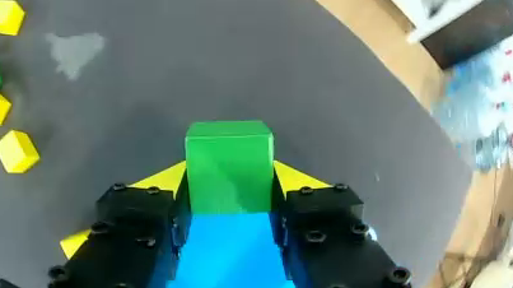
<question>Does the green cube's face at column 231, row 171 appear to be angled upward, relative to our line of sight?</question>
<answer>No.</answer>
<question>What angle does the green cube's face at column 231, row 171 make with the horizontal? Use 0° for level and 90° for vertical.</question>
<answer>16 deg.</answer>
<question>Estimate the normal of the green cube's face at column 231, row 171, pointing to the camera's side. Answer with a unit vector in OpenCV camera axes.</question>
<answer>[0.11, 0.17, -0.98]</answer>
